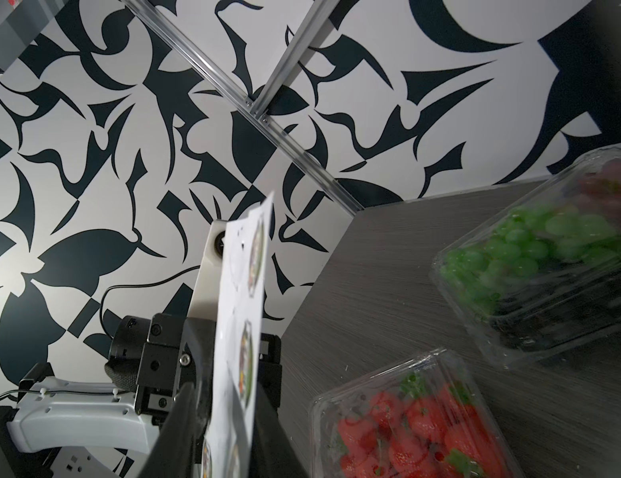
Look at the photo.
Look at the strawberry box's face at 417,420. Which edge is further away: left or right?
left

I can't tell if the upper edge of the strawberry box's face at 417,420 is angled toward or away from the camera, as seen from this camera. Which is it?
away

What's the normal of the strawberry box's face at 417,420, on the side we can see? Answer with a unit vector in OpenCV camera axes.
x=-0.72, y=-0.60, z=-0.35

